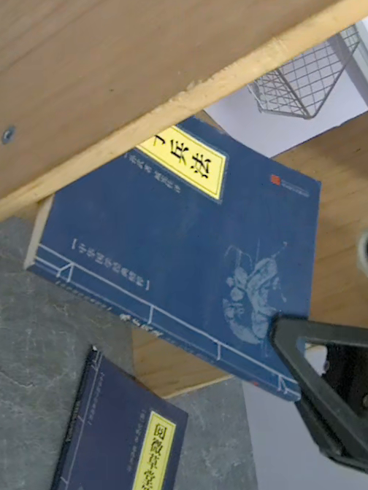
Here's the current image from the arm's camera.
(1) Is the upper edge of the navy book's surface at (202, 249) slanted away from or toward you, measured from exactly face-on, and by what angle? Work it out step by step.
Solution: Normal (right, down, forward): x=0.55, y=-0.19, z=-0.81
Result: 13° away.
